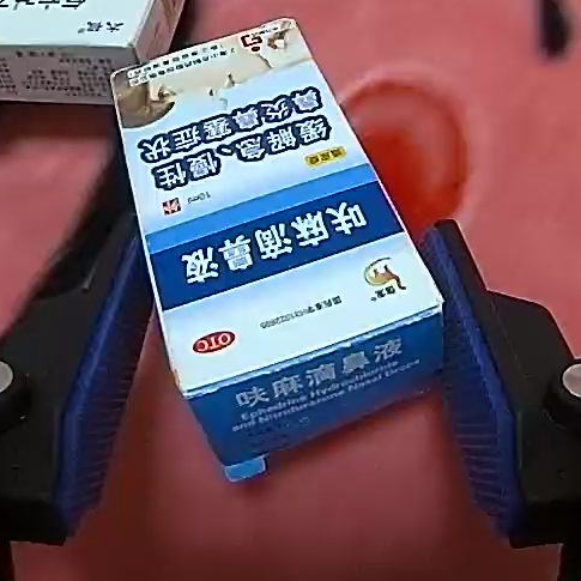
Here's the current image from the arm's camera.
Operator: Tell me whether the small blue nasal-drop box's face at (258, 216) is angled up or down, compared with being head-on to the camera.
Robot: Up.
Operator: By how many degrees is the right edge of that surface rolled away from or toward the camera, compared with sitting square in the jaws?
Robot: 9 degrees toward.
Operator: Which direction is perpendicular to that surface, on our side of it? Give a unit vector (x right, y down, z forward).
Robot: x=-0.14, y=-0.49, z=-0.86
